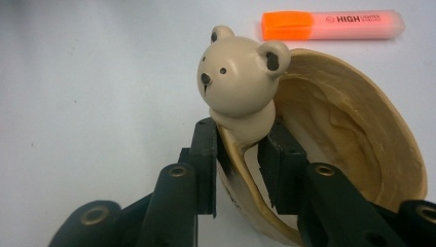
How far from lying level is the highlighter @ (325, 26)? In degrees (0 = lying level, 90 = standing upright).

1°

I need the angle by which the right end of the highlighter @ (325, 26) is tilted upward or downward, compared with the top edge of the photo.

1° upward

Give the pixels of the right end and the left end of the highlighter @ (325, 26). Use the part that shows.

(405, 24) and (261, 26)

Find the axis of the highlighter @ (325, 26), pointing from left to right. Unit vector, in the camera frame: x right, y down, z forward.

(1.00, -0.01, -0.01)

